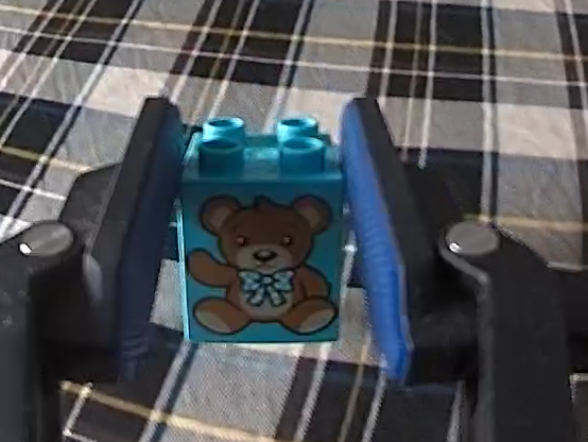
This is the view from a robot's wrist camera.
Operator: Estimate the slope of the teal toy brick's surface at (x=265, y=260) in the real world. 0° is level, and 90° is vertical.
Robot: 58°
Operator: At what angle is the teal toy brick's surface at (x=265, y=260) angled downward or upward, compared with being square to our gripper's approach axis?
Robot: Upward by 12°
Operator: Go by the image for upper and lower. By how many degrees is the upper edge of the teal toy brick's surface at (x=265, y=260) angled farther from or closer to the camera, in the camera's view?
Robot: Closer to the camera by 30°
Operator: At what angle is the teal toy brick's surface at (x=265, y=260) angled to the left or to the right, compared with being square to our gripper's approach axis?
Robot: To the left by 3°
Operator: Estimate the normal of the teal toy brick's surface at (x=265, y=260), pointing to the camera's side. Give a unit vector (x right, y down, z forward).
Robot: (0.02, 0.44, -0.90)
